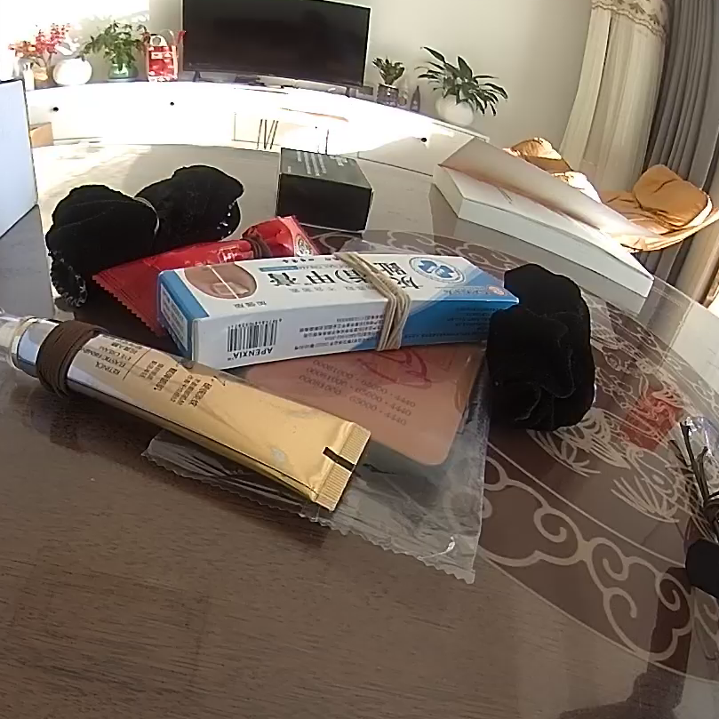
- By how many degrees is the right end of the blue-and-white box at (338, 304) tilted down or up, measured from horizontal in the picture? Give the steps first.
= Ends: right (516, 304); left (159, 323)
Result: 3 degrees up
